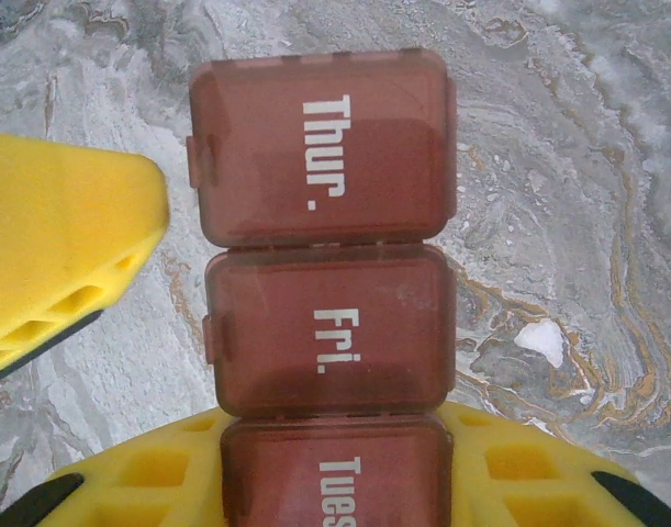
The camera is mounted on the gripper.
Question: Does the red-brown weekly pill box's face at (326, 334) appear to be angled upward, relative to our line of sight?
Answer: no

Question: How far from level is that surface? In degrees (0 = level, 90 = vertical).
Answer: 28°

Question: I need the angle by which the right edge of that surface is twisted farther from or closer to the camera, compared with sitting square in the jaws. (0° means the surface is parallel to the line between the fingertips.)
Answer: closer by 2°

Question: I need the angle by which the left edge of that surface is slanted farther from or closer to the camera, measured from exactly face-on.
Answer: farther by 3°

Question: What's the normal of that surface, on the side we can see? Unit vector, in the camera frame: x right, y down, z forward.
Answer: [-0.03, 0.16, -0.99]

